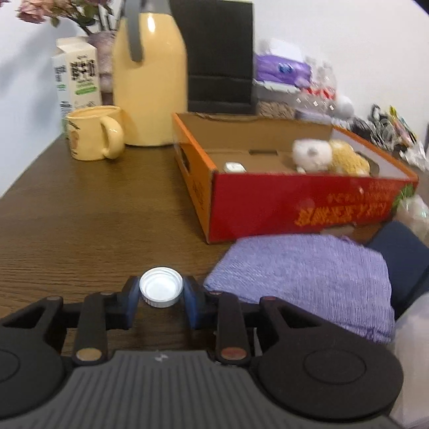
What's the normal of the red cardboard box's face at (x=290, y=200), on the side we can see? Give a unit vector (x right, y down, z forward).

(0.25, 0.61, -0.75)

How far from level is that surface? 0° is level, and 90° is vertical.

87°

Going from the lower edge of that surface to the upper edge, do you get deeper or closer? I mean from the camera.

Closer

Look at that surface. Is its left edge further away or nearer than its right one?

Nearer

